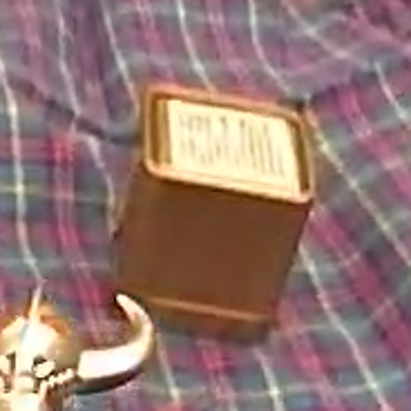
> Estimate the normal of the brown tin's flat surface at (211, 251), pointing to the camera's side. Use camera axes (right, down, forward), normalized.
[0.04, 0.55, -0.84]
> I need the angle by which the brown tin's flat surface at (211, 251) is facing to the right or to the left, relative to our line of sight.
right by 3°
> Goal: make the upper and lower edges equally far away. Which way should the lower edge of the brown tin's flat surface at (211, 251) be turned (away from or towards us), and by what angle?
turn it towards us by 35°
